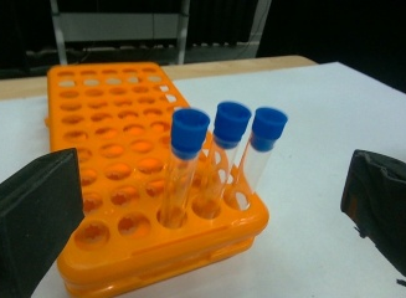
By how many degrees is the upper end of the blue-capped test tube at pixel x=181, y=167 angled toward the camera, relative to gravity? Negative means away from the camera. 3
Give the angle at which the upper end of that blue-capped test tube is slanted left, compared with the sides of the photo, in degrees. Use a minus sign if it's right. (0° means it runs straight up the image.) -11
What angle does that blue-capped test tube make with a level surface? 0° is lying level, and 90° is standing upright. 86 degrees
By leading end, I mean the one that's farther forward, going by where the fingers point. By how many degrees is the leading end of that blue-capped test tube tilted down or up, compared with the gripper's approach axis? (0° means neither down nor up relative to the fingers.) 65 degrees down
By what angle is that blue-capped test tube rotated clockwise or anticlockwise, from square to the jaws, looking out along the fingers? 9 degrees clockwise
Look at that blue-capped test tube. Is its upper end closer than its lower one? yep
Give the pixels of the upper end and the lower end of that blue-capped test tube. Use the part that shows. x=192, y=109 and x=169, y=228
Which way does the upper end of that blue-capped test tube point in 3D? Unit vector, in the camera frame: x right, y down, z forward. x=0.19, y=-0.73, z=-0.65
